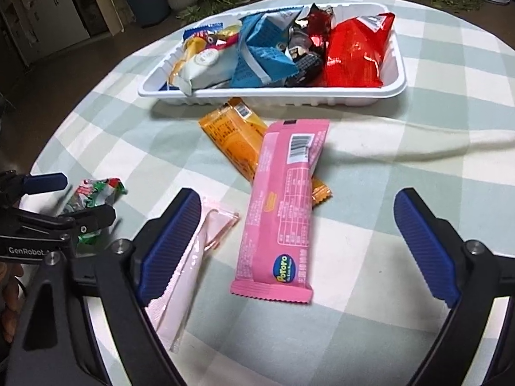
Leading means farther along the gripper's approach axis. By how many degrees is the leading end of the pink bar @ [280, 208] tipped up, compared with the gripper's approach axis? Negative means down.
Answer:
41
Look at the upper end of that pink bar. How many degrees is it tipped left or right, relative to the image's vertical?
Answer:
right by 6°
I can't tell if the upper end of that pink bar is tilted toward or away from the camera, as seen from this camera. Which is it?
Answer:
away from the camera
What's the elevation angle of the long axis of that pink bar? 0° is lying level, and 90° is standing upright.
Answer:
12°
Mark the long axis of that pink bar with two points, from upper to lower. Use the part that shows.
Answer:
[291, 114] and [270, 301]
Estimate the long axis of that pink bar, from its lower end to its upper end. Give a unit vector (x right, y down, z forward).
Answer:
x=0.15, y=-0.95, z=0.29
